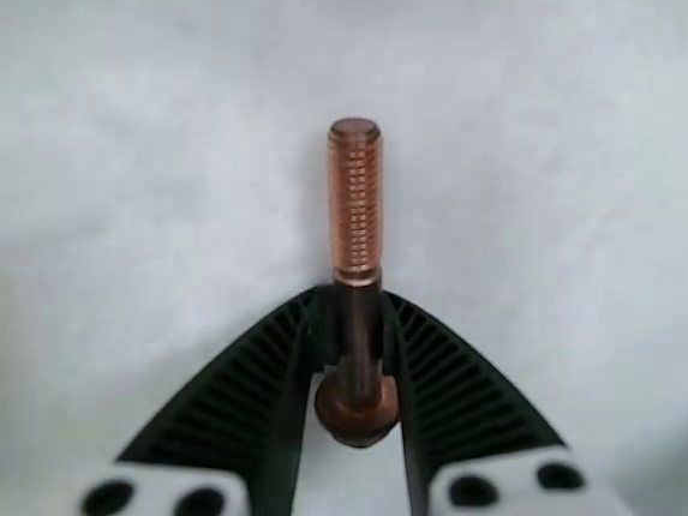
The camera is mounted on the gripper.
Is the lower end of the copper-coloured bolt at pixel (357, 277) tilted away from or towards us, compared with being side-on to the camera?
away
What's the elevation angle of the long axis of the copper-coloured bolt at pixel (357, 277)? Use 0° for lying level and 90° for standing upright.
5°
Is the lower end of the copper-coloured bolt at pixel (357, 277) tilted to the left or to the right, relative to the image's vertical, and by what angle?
1° right
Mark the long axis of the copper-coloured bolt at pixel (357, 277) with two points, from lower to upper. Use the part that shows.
(360, 447) and (354, 119)
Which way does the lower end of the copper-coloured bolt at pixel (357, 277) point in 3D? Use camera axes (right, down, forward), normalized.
[0.03, 0.89, 0.45]
